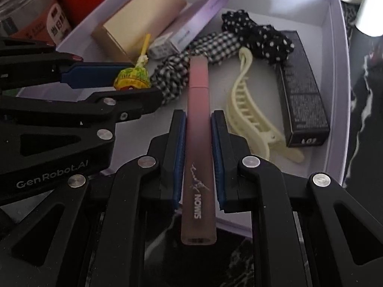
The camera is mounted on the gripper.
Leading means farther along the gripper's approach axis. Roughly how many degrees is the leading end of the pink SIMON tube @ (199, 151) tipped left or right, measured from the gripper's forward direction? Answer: 0 degrees.
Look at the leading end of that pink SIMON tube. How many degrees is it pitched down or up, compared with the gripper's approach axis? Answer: Up by 23 degrees.
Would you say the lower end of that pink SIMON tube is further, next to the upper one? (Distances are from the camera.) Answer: No.
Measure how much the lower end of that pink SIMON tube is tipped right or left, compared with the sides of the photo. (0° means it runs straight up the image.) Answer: 0 degrees.
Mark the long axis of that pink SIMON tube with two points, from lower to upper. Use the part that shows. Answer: (199, 245) and (198, 55)
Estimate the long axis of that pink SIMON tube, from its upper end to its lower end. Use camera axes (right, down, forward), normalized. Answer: x=-0.01, y=0.87, z=-0.50
